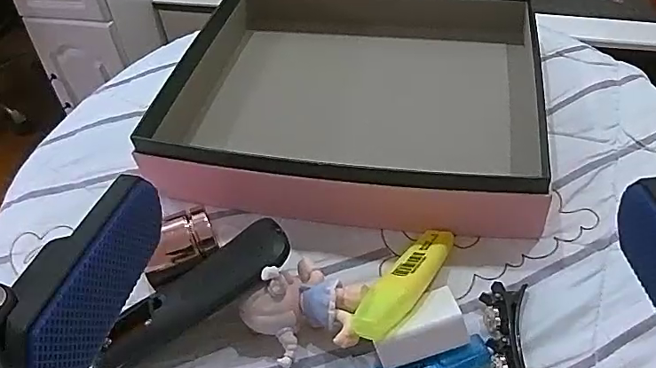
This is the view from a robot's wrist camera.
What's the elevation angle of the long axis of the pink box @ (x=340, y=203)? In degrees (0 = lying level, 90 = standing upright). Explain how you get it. Ends: right (x=549, y=217); left (x=133, y=172)
Axis, left to right (right, down, forward): (0.97, 0.10, -0.24)
Up: (-0.12, -0.64, -0.76)
Result: 0 deg.
